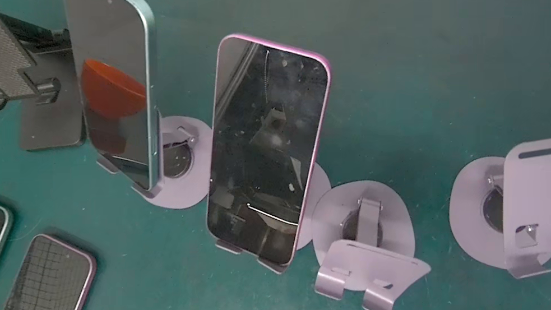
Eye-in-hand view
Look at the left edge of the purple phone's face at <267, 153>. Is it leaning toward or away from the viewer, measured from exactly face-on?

away from the viewer

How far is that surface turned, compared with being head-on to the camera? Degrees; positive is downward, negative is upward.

28

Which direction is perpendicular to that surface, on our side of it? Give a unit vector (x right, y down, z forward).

(-0.30, 0.45, -0.84)

